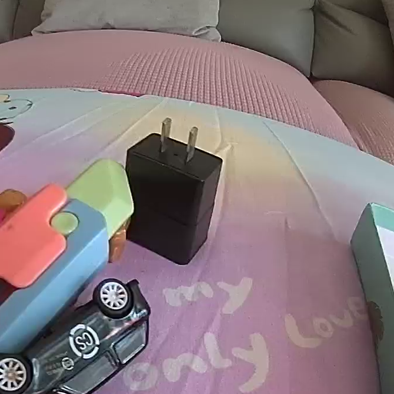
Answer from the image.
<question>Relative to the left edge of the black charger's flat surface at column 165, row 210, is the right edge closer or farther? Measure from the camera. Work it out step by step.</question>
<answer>Normal (right, down, forward): x=-0.38, y=0.40, z=-0.84
Result: Closer.</answer>
